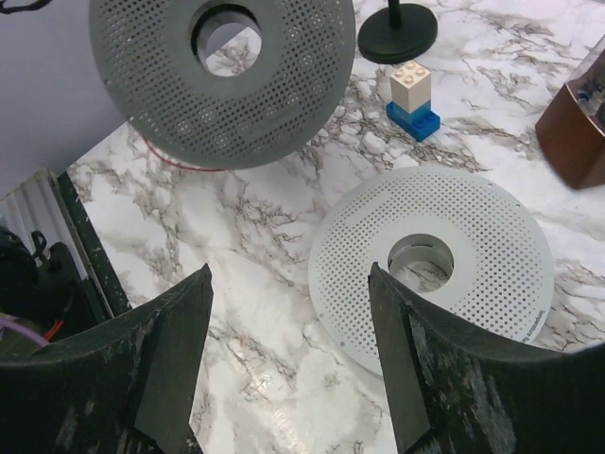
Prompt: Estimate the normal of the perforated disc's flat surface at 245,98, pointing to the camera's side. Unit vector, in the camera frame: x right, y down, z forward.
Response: (0.04, 0.24, -0.97)

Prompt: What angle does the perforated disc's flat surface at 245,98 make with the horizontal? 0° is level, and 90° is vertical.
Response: 46 degrees.

